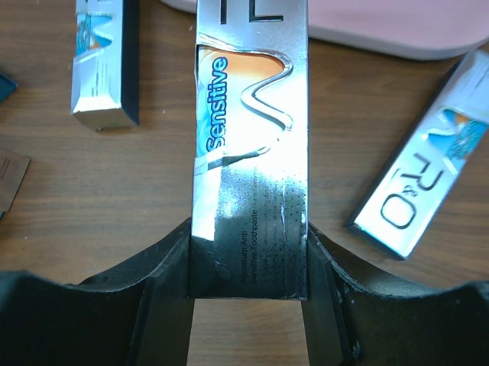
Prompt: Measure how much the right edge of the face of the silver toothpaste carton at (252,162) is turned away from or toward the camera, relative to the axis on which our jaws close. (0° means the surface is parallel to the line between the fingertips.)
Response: 5 degrees toward.

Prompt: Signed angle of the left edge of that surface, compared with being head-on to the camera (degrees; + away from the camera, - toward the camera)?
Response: 5

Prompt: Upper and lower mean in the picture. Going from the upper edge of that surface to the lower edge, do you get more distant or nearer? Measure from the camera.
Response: Nearer.

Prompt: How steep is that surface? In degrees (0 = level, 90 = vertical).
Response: 5 degrees.

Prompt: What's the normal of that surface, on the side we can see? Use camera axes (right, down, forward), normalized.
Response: (-0.11, -0.13, -0.98)

